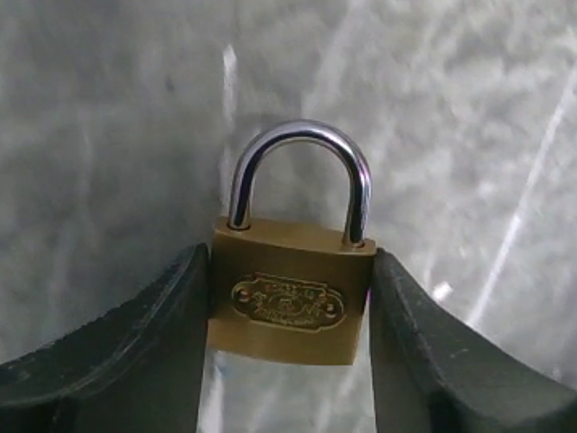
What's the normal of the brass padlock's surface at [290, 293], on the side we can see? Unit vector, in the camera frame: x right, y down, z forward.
[-0.06, 0.44, -0.90]
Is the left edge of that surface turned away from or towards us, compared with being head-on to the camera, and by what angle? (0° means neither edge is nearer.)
4 degrees away
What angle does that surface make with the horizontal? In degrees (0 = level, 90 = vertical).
37 degrees
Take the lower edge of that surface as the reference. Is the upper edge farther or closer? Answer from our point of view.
Closer
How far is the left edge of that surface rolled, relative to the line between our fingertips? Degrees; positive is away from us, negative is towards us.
0
